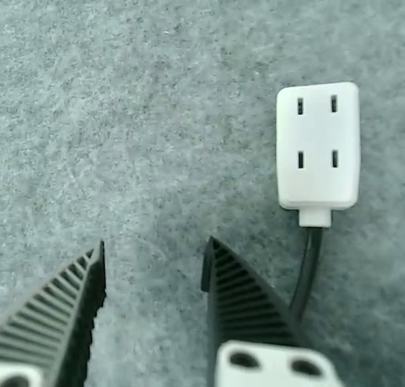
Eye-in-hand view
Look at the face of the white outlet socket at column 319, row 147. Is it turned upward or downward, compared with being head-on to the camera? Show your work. Normal (right, down, forward): (-0.18, -0.11, -0.98)
Result: Up
